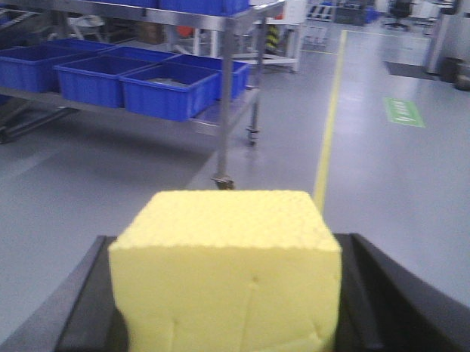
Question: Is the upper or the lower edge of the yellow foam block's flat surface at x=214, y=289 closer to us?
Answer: Upper

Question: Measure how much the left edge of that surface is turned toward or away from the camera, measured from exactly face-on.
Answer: 5° away

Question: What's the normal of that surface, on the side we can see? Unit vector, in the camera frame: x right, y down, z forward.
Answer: x=-0.03, y=0.30, z=-0.95

